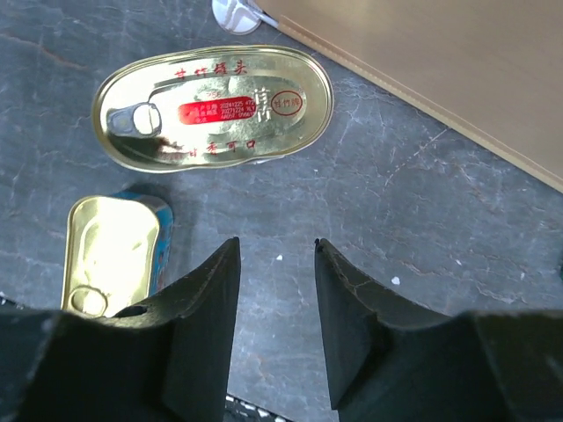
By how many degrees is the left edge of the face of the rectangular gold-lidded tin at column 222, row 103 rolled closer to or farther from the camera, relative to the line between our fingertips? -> closer by 4°
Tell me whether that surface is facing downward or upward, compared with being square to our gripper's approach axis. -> up
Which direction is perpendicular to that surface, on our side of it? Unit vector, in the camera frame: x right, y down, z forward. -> (0.08, 0.16, -0.98)
